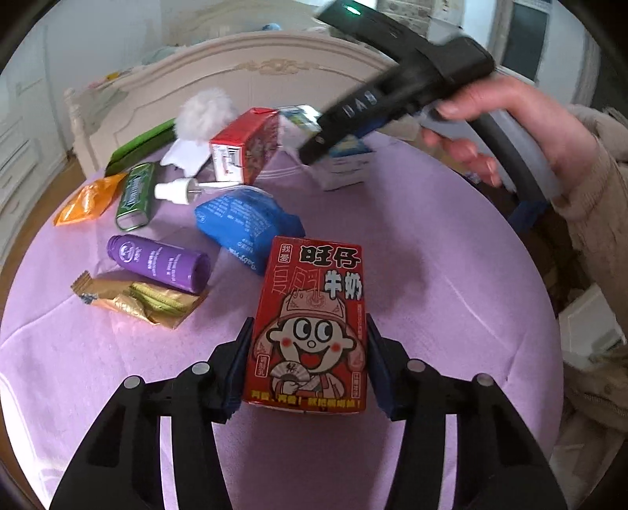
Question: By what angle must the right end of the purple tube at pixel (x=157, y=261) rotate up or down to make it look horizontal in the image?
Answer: Turn it 20 degrees up.

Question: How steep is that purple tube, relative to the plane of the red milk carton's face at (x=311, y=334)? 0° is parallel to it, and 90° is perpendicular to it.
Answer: 0 degrees.

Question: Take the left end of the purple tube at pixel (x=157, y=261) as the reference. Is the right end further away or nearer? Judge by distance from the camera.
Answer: Nearer.

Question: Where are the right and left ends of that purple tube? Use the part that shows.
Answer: (x=208, y=278) and (x=107, y=242)

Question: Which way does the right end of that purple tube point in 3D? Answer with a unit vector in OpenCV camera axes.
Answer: (0.97, 0.23, -0.09)

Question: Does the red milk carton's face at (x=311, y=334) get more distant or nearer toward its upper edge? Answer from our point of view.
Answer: More distant.

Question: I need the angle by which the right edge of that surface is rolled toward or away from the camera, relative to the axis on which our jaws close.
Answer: 2 degrees away from the camera.

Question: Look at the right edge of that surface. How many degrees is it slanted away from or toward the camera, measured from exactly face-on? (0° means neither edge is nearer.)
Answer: 3 degrees away from the camera.

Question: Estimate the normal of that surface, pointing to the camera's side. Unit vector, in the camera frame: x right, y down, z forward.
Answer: (0.06, -0.59, -0.80)

